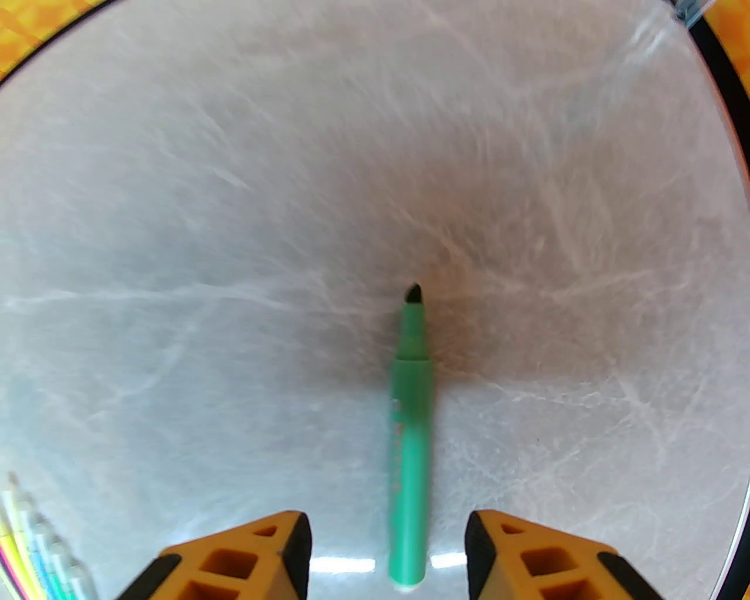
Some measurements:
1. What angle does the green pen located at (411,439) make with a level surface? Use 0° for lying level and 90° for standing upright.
3 deg
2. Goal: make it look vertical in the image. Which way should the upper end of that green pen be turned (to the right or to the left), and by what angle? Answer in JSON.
{"turn": "left", "degrees": 1}
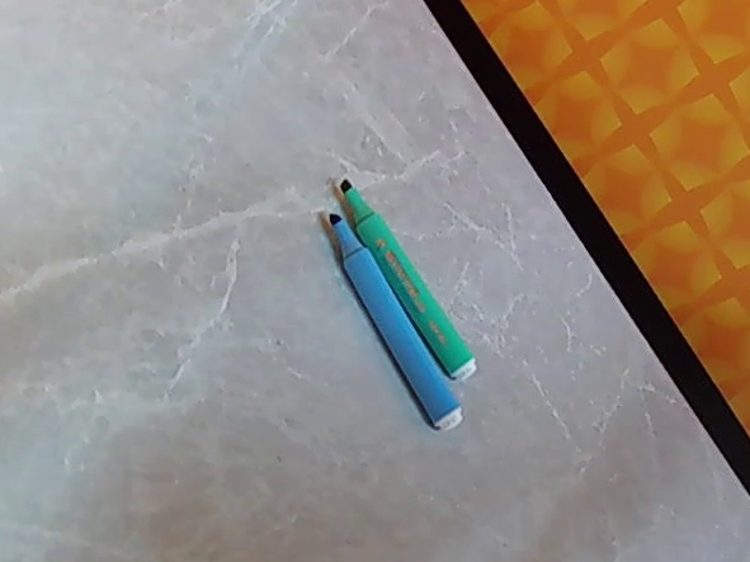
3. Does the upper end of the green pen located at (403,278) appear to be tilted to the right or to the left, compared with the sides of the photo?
Left
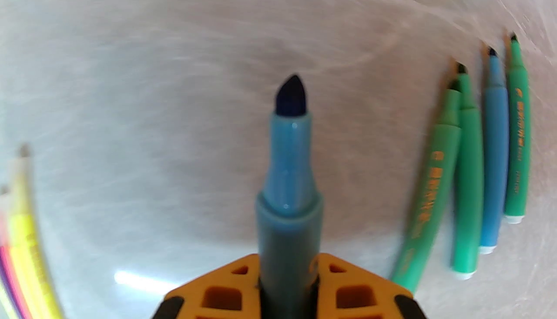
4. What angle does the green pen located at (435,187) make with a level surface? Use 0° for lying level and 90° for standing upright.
0 deg
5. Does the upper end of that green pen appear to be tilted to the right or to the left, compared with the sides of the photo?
Right
